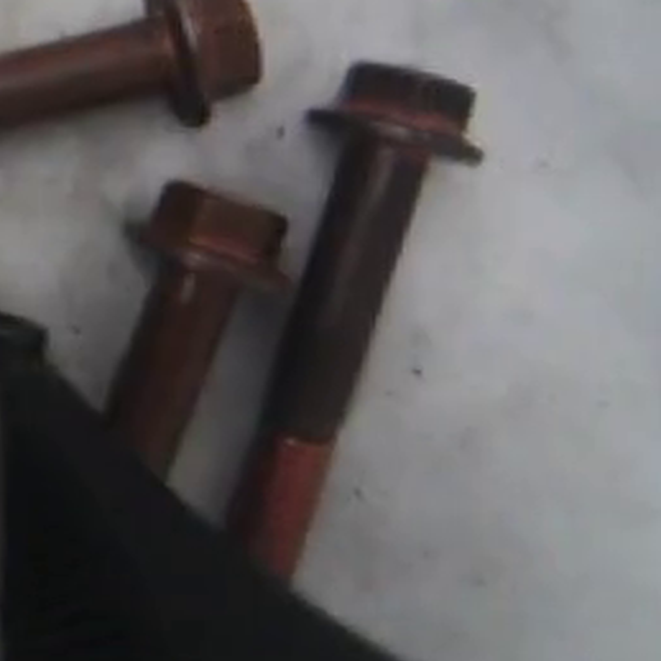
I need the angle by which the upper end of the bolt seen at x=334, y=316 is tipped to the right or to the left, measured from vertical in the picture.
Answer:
right by 17 deg
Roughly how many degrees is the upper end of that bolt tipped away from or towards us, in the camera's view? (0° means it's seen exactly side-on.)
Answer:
towards by 6 deg
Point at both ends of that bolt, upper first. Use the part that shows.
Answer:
x=413, y=69 and x=256, y=566
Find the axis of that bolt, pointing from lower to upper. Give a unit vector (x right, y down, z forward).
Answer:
(0.31, -0.95, -0.11)
